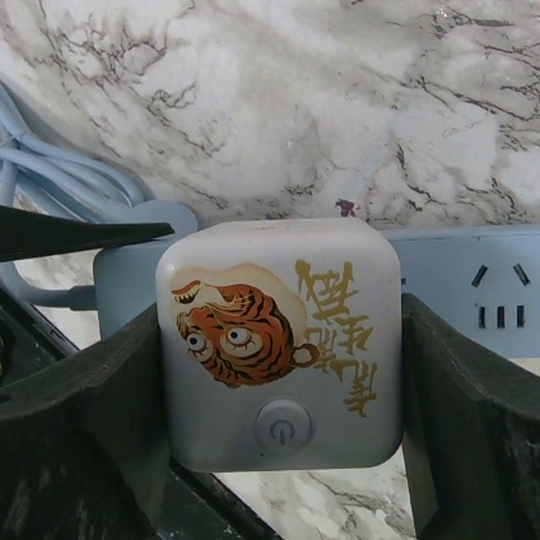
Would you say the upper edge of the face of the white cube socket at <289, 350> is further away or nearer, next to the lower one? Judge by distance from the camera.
Nearer.
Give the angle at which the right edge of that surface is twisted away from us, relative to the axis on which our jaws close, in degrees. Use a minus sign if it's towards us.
1
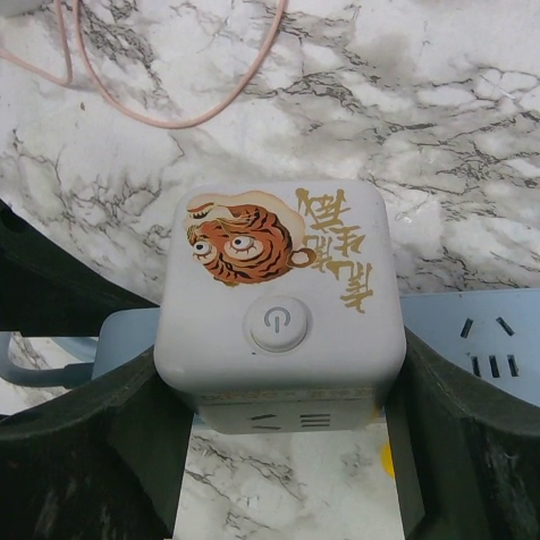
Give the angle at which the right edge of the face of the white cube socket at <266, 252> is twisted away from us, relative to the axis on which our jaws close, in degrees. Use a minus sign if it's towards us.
1
